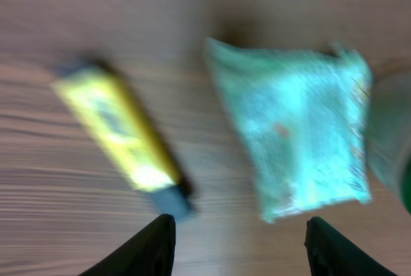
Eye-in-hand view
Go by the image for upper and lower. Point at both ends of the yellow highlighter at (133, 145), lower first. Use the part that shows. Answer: (186, 215) and (71, 65)
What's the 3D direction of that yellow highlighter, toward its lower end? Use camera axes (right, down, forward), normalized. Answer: (0.46, 0.79, 0.40)
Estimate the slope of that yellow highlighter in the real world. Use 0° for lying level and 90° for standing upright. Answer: 1 degree
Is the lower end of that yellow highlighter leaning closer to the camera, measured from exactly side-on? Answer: No
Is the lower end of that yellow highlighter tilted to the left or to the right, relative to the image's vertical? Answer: To the right
